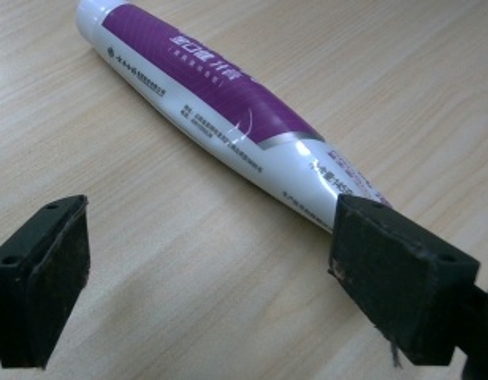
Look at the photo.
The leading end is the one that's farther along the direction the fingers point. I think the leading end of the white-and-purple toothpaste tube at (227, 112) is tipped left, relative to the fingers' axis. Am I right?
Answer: yes
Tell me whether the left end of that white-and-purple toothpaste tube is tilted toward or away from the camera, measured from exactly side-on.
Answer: away
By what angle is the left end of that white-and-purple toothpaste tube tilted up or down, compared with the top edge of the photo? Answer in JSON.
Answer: {"direction": "up", "degrees": 38}
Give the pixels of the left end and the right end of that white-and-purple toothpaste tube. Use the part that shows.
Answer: (81, 0) and (367, 221)
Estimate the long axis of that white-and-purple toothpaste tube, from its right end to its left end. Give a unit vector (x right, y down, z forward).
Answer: (-0.73, -0.64, 0.23)
